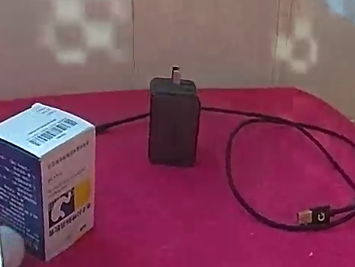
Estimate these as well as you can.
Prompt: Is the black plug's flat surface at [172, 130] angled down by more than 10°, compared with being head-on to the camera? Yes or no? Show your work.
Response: Normal (right, down, forward): x=0.05, y=0.42, z=-0.91
Result: Yes

